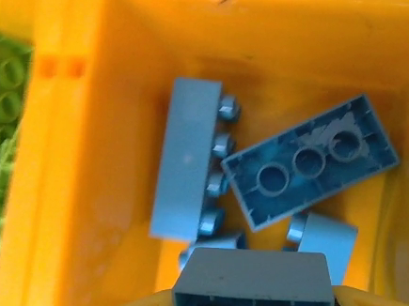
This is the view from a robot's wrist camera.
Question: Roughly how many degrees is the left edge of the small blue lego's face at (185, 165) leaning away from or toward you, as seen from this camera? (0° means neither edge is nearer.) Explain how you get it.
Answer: Normal (right, down, forward): x=-0.25, y=-0.07, z=-0.97
Result: 17 deg away from me

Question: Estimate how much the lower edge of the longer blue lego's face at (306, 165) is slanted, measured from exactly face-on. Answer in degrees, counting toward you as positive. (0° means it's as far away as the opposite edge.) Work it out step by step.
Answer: Normal (right, down, forward): x=-0.25, y=-0.07, z=-0.97
Result: 2

